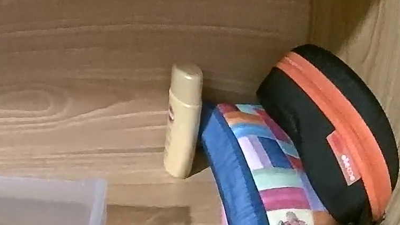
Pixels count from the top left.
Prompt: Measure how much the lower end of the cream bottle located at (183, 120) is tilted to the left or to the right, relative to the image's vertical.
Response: To the left by 6 degrees

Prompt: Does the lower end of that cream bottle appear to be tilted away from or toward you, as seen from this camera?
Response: Away from me

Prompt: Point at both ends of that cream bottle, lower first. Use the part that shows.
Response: (175, 177) and (187, 63)

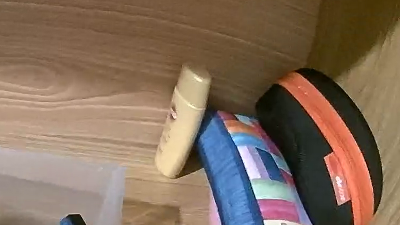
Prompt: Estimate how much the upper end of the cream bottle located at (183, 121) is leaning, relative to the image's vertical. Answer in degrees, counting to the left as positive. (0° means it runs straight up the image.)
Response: -17

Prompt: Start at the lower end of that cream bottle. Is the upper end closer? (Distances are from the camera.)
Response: Yes

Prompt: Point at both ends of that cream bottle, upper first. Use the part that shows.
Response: (197, 65) and (164, 175)

